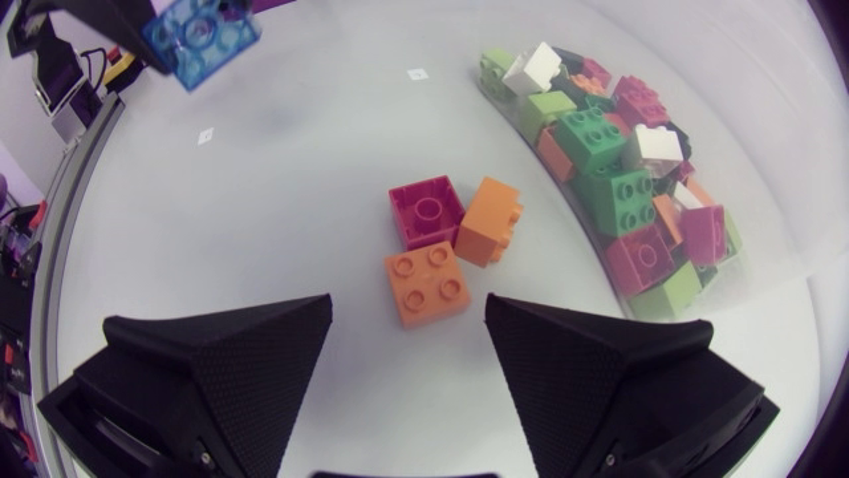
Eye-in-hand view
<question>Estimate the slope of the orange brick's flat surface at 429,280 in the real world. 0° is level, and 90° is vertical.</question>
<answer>1 degree</answer>
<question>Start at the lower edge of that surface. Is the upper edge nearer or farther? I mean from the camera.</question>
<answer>Farther</answer>
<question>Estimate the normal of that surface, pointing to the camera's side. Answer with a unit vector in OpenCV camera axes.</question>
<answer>(0.02, -0.45, -0.89)</answer>
